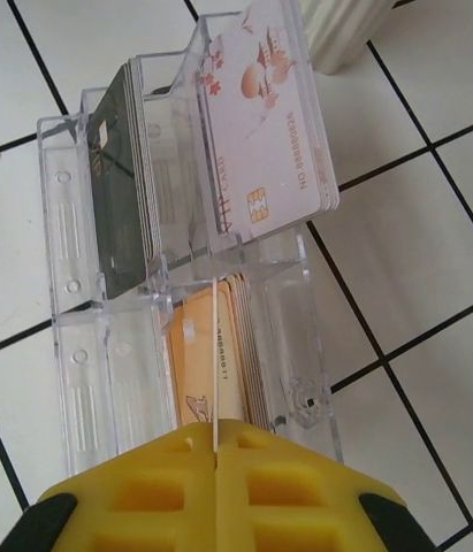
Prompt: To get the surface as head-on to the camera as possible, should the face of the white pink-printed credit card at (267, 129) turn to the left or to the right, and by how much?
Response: Turn it right by 42°

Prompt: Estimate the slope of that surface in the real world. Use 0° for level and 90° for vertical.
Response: 57°

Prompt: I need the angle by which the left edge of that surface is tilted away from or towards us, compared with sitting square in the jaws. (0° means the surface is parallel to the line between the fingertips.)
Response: Away by 47°

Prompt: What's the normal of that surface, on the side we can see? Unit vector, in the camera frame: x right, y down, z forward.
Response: (-0.70, -0.02, -0.72)

